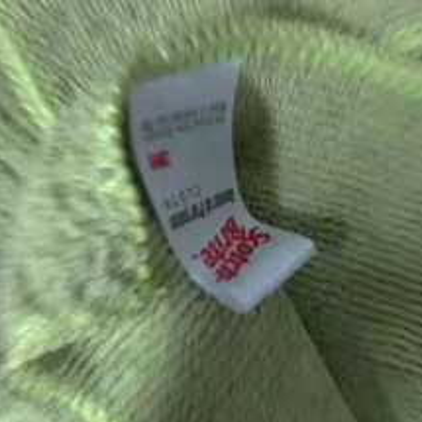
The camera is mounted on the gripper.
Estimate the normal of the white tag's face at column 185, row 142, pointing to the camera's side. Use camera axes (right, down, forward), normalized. x=0.37, y=-0.08, z=-0.92
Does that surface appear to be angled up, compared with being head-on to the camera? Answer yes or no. yes
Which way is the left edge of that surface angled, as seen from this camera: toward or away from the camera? toward
